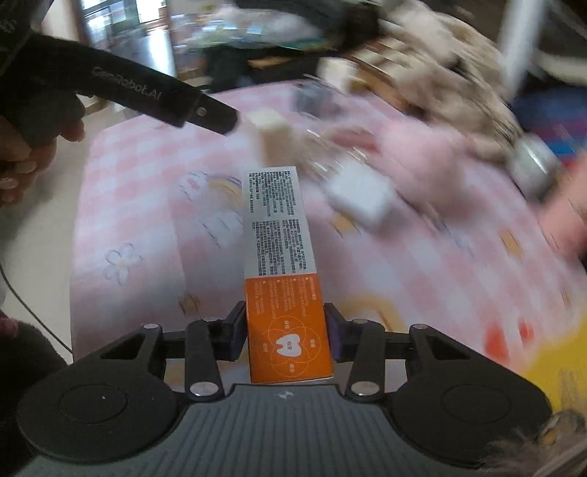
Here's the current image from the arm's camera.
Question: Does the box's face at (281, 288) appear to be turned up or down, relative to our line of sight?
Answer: up

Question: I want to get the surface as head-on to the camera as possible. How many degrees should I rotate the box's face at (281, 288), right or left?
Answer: turn it 2° left

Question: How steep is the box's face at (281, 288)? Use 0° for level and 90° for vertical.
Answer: 2°

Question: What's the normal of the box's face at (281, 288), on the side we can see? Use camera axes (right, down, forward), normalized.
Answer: [0.06, -0.53, -0.84]

